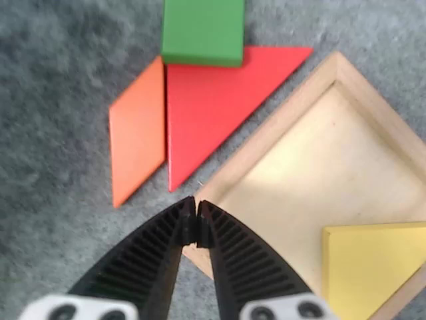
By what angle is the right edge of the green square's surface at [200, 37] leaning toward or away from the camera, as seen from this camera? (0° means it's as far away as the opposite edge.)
5° away from the camera

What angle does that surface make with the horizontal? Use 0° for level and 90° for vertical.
11°

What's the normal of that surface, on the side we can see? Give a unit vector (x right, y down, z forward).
[0.11, -0.05, -0.99]

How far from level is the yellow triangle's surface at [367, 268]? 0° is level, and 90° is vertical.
1°

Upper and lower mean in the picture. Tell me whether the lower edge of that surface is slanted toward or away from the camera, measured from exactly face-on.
away from the camera

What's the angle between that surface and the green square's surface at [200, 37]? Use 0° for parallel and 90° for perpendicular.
12°

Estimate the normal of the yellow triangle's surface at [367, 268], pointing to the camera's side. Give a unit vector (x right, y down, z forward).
[0.03, 0.14, -0.99]

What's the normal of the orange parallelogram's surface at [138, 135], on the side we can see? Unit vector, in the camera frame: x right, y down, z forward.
[0.02, 0.12, -0.99]

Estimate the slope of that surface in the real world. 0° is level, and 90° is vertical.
0°

